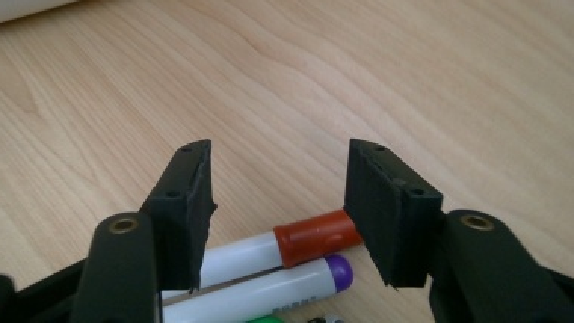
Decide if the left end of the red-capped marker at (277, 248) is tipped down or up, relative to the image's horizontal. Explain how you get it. Ends: left (198, 272); right (356, 225)
Result: down
